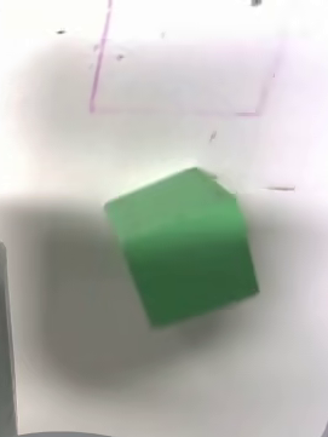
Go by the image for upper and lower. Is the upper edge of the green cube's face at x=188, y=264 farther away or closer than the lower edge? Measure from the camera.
closer
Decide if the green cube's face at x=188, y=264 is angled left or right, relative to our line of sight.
right
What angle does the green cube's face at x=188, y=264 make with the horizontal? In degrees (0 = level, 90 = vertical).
6 degrees
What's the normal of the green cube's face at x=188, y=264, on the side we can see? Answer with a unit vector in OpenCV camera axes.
(0.24, 0.27, -0.93)
